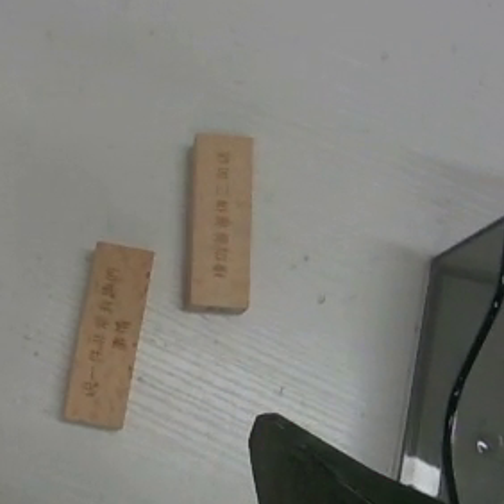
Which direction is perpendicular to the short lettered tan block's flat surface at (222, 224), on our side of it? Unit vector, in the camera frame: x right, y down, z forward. (0.22, -0.26, -0.94)
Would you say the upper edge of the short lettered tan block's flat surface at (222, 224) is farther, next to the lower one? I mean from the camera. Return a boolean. true
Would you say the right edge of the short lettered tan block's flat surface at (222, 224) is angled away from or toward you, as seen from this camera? away
